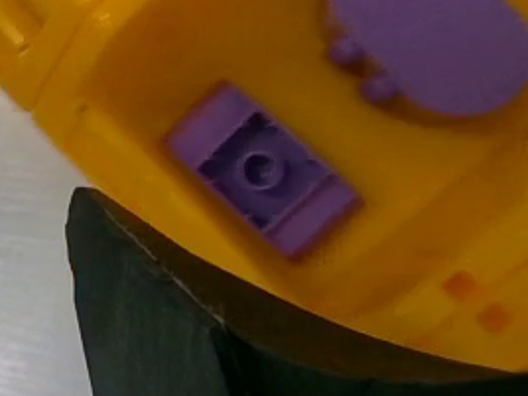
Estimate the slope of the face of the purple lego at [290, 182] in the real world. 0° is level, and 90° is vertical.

3°

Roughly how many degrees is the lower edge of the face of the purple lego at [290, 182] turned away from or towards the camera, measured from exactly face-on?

Towards by 3°

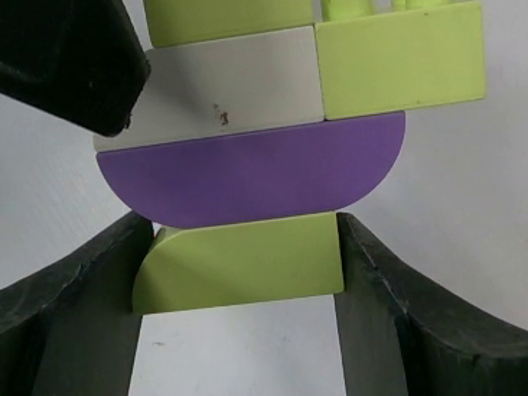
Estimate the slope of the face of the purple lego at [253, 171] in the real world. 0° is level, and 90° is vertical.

24°

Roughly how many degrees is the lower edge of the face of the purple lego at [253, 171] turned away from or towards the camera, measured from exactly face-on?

Away by 22°

